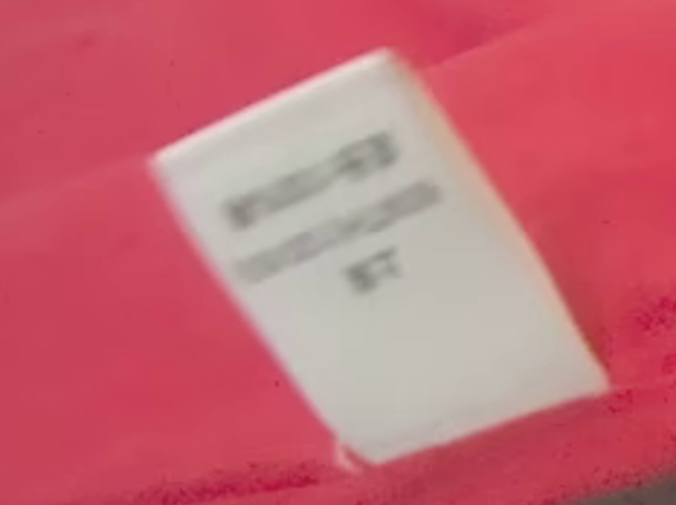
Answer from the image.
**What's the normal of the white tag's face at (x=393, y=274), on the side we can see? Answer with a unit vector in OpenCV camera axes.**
[-0.41, 0.40, -0.82]

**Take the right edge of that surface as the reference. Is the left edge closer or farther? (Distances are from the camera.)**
Farther.

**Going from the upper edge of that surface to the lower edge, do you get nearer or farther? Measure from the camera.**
Farther.

